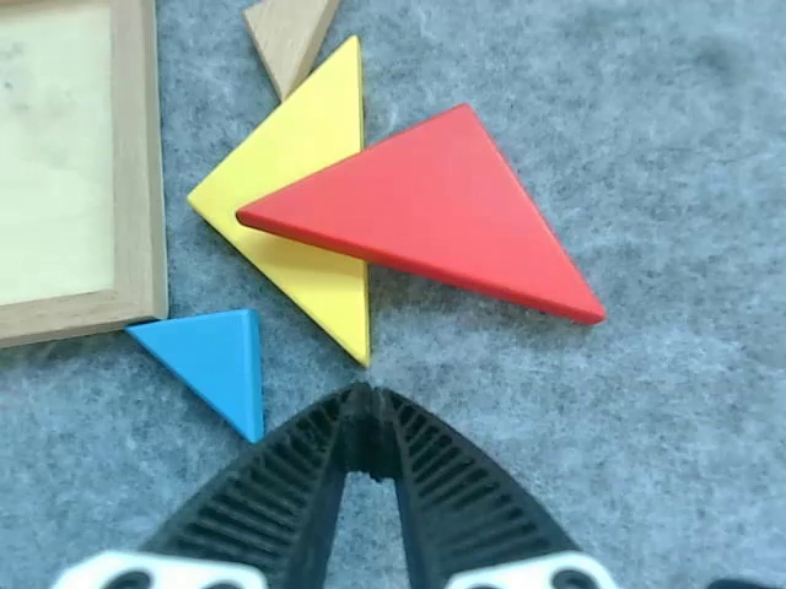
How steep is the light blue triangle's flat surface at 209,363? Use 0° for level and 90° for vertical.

2 degrees

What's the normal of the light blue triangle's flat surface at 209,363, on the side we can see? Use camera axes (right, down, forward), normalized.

(-0.06, -0.24, -0.97)

